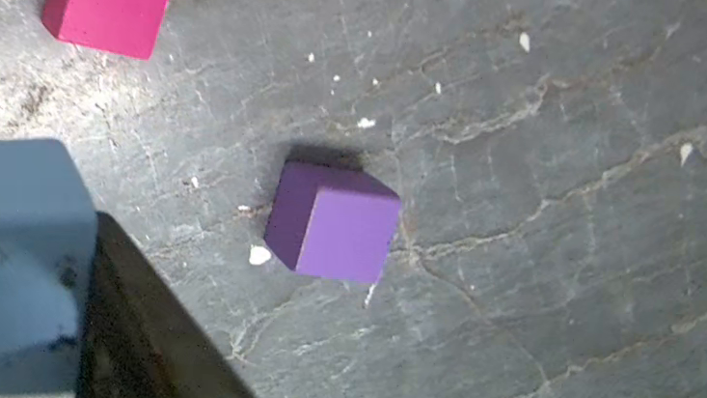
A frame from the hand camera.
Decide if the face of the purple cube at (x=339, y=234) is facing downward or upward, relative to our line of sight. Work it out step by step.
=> Normal (right, down, forward): [0.57, 0.46, -0.68]
Result: down
